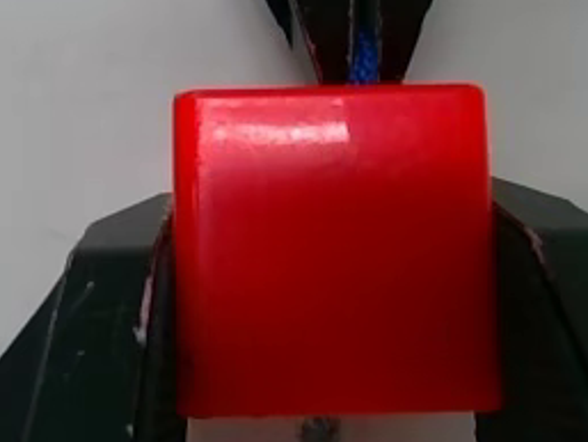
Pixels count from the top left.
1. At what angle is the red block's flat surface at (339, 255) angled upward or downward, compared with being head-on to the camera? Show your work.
Normal (right, down, forward): (0.05, -0.07, -1.00)
Result: Up by 2 degrees
